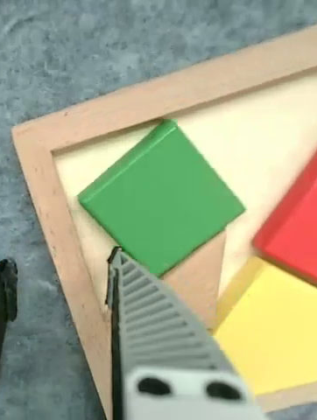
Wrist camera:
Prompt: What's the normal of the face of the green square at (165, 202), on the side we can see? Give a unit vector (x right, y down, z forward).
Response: [0.24, 0.29, -0.93]

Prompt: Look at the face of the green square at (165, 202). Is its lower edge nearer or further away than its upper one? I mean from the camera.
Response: further away

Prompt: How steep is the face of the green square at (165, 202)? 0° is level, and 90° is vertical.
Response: 1 degree

